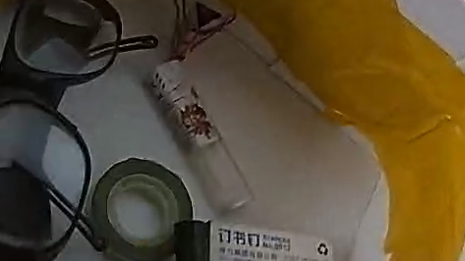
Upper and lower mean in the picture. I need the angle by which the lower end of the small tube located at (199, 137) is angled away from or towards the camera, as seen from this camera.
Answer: 4 deg towards the camera
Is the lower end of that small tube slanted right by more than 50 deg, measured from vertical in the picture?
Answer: no
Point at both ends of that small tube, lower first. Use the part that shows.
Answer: (238, 208) and (159, 65)
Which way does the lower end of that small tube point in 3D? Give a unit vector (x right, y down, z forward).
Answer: (0.48, 0.87, -0.06)
